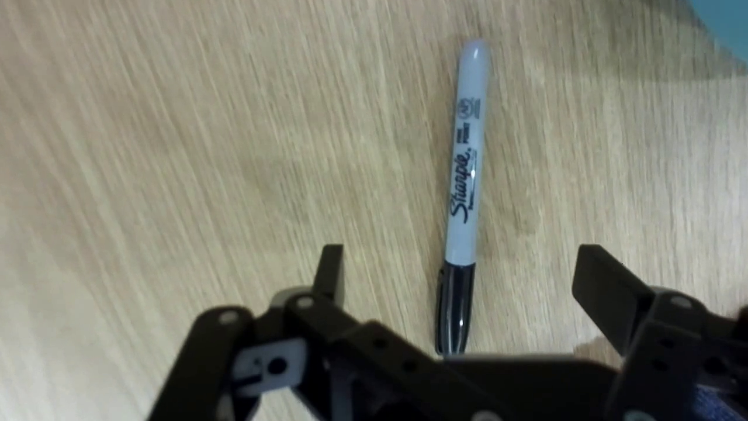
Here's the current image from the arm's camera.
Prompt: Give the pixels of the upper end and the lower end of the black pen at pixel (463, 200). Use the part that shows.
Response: (475, 40) and (452, 356)

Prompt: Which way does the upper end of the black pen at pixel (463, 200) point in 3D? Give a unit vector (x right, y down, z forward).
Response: [0.02, -0.97, -0.25]

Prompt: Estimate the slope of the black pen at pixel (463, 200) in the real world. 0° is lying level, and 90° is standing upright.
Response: 1°

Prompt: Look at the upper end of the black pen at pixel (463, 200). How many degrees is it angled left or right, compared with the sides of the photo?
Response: Right by 4°

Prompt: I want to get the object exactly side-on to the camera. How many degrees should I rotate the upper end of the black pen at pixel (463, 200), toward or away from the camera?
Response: Turn it away from the camera by 14°

